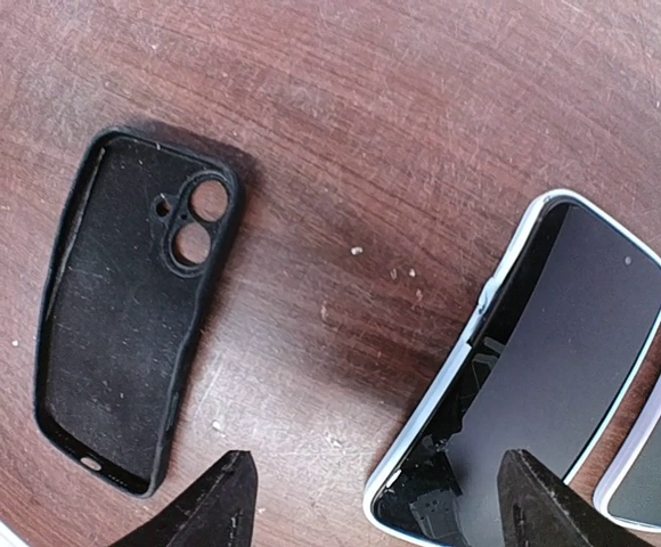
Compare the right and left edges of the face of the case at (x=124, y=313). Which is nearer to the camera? right
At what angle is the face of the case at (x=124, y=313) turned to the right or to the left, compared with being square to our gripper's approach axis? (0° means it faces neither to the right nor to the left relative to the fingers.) right by 2°
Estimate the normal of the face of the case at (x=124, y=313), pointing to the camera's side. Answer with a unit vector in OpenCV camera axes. [-0.09, 0.04, -1.00]
